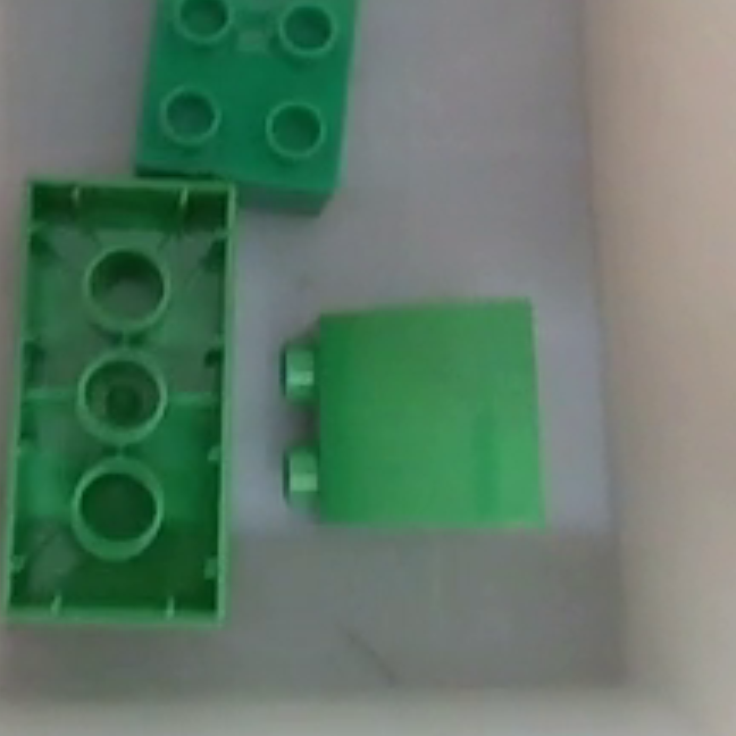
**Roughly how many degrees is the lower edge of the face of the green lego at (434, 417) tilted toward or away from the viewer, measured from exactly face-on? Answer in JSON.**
{"direction": "none", "degrees": 0}

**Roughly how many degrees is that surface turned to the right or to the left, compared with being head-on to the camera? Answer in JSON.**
{"direction": "left", "degrees": 10}

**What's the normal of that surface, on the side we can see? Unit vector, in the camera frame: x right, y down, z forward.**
[-0.21, -0.04, -0.98]

